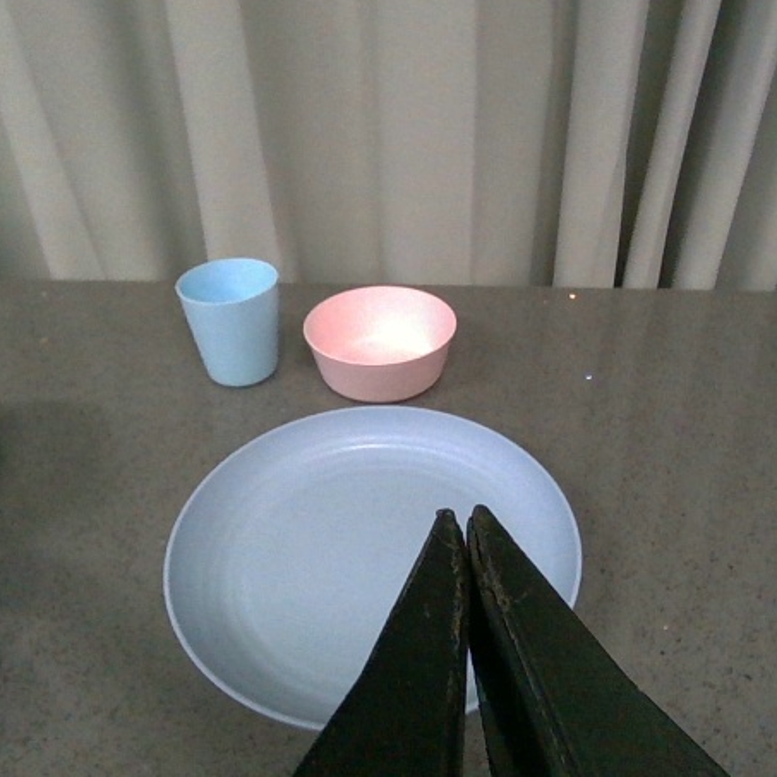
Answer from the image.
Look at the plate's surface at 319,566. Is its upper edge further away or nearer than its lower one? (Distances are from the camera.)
further away
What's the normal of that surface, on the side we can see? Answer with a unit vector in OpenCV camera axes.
[-0.01, -0.81, -0.59]
